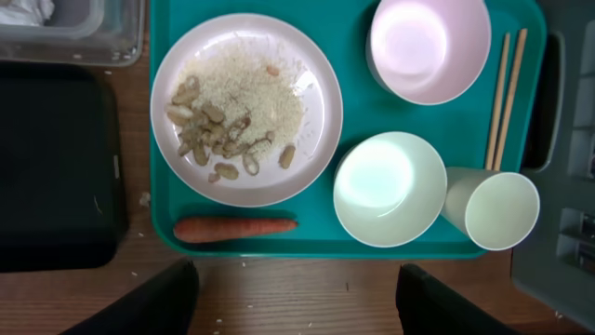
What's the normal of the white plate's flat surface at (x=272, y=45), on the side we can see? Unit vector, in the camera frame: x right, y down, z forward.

x=0.15, y=0.18, z=-0.97

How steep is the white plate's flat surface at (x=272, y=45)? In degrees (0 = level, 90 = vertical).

1 degree.

